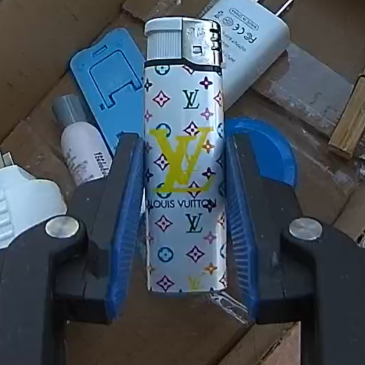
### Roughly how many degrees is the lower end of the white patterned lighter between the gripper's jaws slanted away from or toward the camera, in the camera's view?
0°.

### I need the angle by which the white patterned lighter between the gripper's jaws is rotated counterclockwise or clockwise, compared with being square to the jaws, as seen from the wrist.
1° clockwise.

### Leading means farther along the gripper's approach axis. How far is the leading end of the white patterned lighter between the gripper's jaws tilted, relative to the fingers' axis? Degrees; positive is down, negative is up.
-59

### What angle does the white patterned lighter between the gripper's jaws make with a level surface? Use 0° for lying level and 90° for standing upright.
13°.

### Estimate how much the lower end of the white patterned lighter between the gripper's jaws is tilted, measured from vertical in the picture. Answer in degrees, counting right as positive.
-1

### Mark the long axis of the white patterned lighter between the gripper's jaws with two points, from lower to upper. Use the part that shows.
[183, 294] and [186, 17]

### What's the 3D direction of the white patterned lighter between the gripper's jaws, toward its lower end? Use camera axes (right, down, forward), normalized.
x=-0.01, y=1.00, z=0.06

